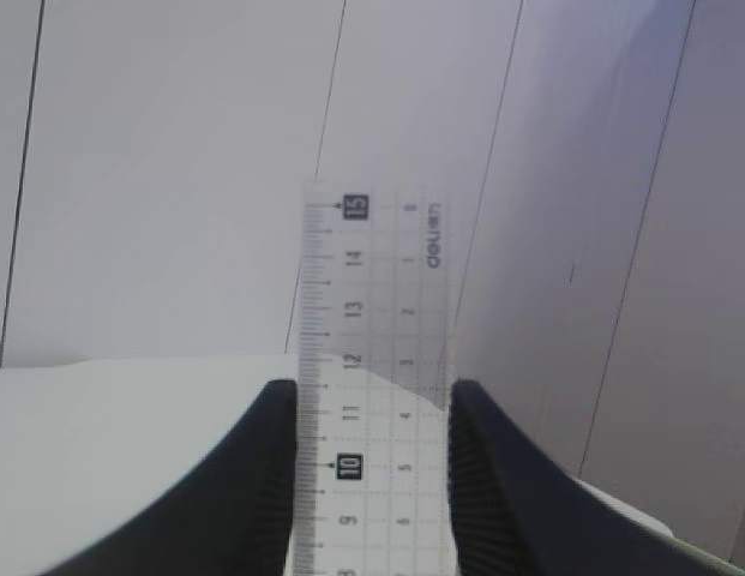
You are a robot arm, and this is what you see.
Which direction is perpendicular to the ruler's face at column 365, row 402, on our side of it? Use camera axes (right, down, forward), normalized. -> x=0.10, y=-0.02, z=-1.00
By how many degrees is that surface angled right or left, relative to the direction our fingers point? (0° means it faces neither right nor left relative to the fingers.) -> 5 degrees right
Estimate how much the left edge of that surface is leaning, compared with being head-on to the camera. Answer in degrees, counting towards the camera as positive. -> 5
